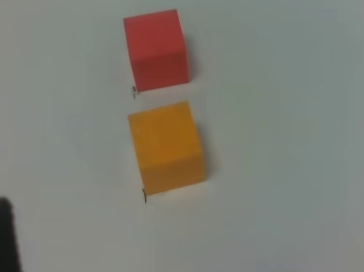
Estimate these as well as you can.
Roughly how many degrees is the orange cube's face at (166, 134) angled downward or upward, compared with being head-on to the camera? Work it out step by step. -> Normal (right, down, forward): [-0.02, -0.51, -0.86]
Result: Up by 31 degrees.
